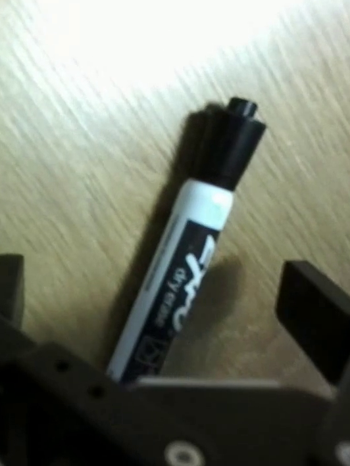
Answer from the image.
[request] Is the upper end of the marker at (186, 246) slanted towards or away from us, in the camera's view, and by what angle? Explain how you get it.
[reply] Ends: upper (250, 100); lower (125, 385)
Axis, lower to upper (right, down, forward): (0.39, -0.92, -0.04)
Result: Towards by 3°.
